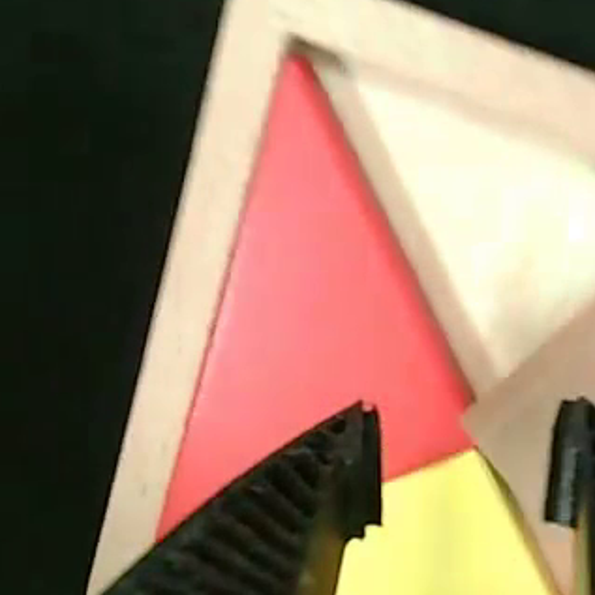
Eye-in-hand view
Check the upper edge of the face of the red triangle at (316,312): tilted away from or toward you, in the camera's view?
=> toward
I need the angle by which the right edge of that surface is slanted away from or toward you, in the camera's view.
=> 16 degrees toward
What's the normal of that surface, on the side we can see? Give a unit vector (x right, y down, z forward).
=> [-0.28, 0.24, -0.93]
